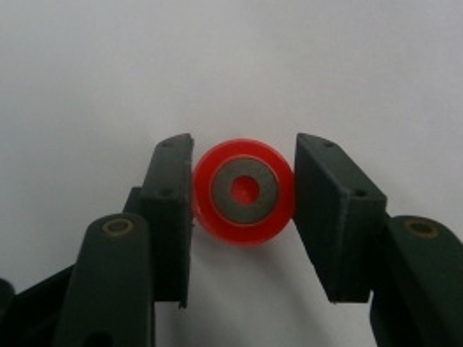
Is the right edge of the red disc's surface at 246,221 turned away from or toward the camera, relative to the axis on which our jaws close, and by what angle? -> 1 degree toward
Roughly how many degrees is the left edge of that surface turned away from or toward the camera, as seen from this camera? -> 5 degrees toward
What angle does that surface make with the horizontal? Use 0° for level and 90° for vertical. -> 11 degrees
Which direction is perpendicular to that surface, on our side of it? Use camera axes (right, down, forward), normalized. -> [0.04, -0.02, -1.00]
